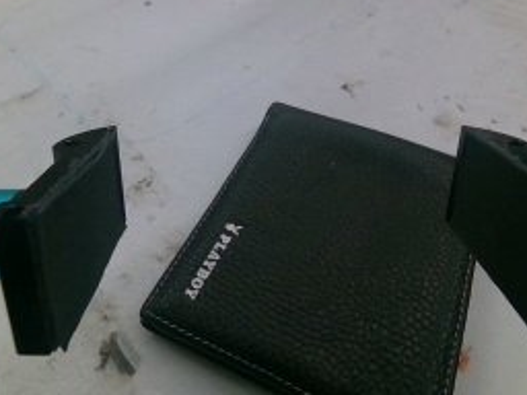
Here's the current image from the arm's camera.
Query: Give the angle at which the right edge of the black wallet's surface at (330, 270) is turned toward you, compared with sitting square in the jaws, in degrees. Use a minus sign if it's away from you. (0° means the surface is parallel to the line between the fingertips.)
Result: 3
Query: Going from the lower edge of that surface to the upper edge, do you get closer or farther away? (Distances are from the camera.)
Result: Farther away
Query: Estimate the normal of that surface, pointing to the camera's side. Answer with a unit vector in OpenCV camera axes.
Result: (-0.03, -0.58, -0.82)
